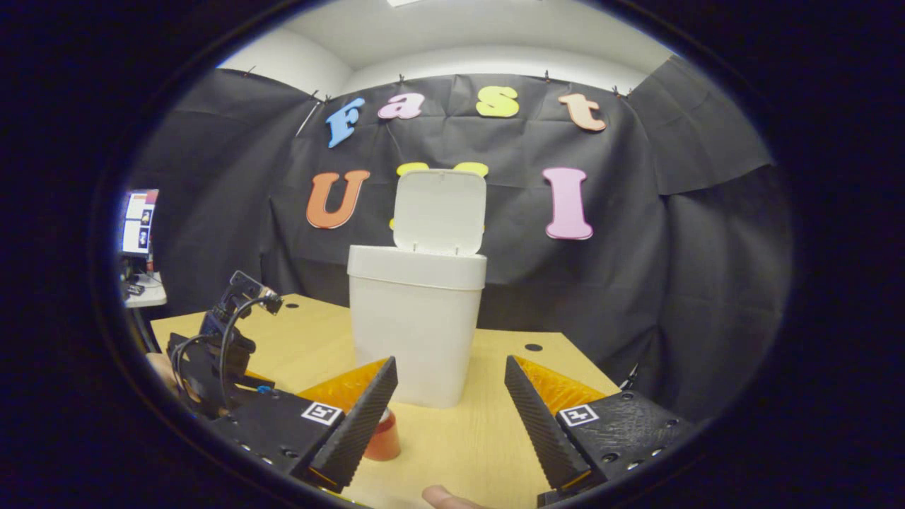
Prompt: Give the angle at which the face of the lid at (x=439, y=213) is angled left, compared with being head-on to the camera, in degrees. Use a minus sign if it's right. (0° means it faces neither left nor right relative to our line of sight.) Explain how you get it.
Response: Normal (right, down, forward): (-0.14, 0.14, -0.98)
Result: 11

